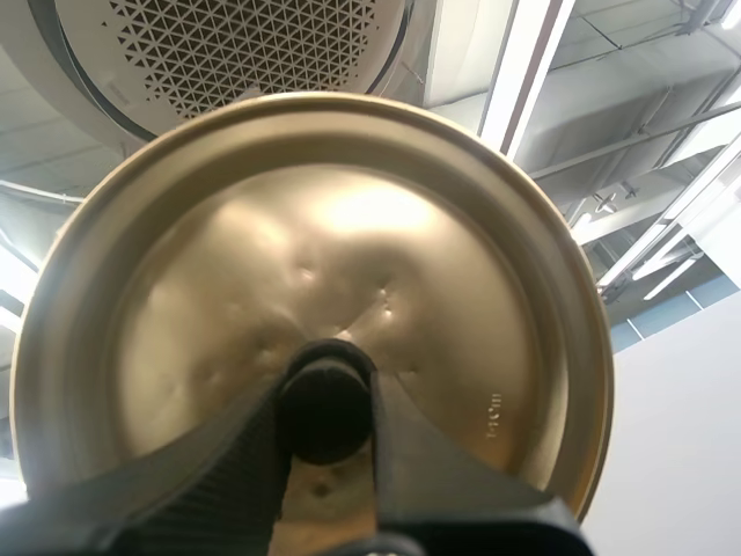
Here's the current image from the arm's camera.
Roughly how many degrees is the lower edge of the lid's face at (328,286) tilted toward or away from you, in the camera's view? toward by 2°
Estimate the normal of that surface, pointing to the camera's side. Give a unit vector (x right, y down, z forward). (0.03, -0.06, -1.00)
